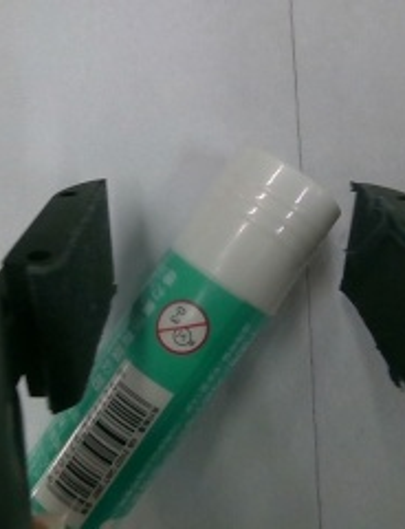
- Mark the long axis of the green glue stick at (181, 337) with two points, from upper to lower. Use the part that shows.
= (291, 167) and (57, 527)
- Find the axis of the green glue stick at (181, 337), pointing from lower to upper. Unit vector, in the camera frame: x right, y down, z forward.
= (0.54, -0.84, -0.03)
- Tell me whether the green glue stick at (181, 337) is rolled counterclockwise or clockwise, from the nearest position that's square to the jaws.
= CW
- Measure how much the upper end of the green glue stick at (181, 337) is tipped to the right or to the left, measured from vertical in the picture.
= Right by 33 deg
